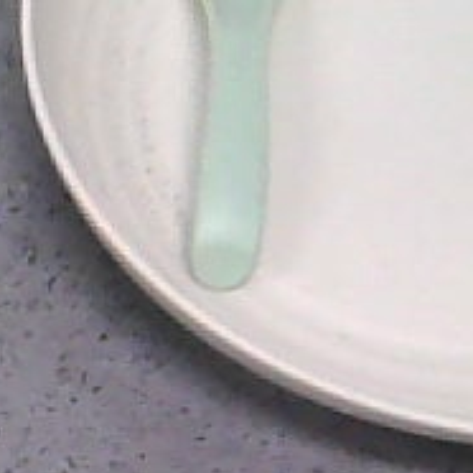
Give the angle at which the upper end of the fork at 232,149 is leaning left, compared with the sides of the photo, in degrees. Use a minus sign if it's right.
-5
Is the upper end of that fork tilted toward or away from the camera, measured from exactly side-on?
away from the camera
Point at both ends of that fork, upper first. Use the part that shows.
245,0 and 220,288
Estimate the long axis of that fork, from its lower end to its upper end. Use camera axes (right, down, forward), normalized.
(0.04, -0.77, 0.63)
